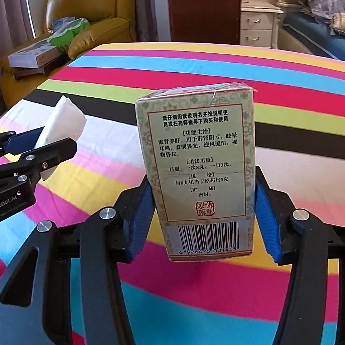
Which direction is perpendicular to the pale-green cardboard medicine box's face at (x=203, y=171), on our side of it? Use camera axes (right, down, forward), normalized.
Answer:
(-0.13, 0.44, -0.89)
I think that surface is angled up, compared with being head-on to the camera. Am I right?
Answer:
no
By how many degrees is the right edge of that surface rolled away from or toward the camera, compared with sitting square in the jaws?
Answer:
away from the camera by 1°
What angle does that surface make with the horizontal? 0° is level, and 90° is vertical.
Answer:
65°
